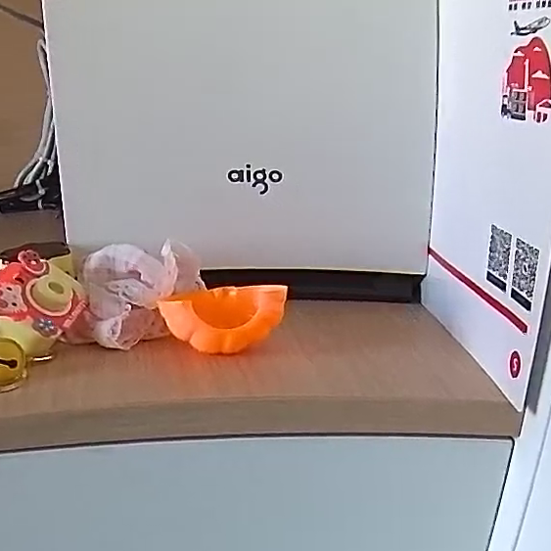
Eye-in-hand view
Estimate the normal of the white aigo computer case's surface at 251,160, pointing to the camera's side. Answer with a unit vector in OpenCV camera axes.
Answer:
x=0.15, y=0.25, z=-0.96
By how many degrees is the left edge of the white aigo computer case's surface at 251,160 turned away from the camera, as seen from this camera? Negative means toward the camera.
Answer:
-7
